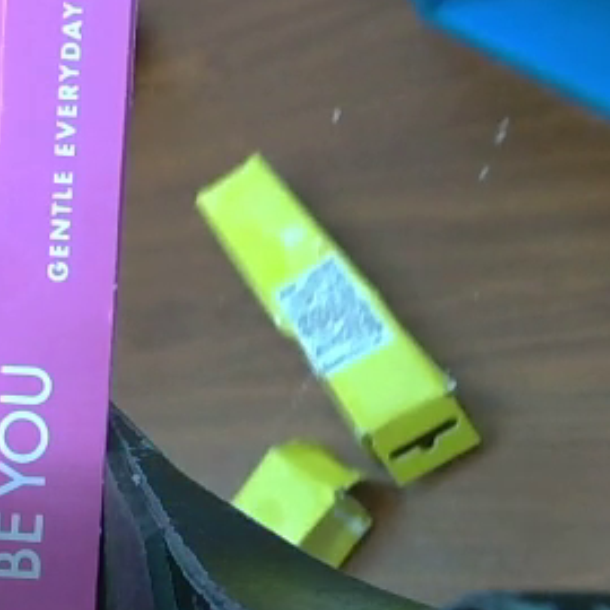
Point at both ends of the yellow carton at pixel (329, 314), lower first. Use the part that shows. (444, 464) and (223, 176)
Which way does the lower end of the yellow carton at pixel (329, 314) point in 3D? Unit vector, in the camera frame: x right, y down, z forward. [0.49, 0.69, -0.53]
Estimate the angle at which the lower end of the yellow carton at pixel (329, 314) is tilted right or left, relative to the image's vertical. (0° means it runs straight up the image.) right by 37 degrees
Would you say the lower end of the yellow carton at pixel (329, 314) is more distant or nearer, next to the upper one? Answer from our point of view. nearer
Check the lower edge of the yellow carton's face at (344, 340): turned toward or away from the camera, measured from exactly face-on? toward
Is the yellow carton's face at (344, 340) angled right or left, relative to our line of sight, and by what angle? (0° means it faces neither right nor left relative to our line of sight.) left by 19 degrees
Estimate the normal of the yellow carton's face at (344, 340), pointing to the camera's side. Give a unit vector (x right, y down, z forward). [-0.33, -0.44, -0.84]
